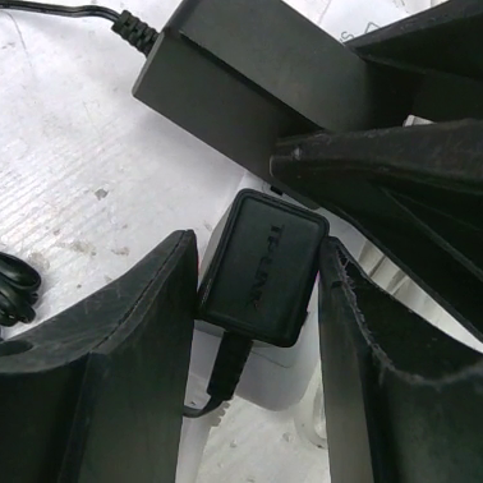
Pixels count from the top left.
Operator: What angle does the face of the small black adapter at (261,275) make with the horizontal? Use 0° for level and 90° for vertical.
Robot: 10°
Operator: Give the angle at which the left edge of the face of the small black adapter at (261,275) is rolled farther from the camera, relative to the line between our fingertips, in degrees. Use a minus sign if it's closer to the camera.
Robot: -12
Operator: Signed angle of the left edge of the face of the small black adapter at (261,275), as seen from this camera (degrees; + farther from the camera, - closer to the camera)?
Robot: -10
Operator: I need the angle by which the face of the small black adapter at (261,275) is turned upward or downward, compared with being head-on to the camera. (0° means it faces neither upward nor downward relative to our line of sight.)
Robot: Up by 7°
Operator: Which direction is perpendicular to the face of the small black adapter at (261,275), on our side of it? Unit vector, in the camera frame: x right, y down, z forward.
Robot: (0.14, -0.18, -0.97)
